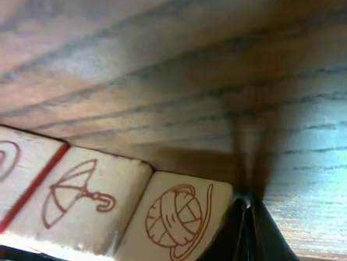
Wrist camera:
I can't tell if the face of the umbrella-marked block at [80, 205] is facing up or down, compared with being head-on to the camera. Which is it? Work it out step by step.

Normal (right, down, forward): (-0.11, -0.43, -0.90)
Result: Up

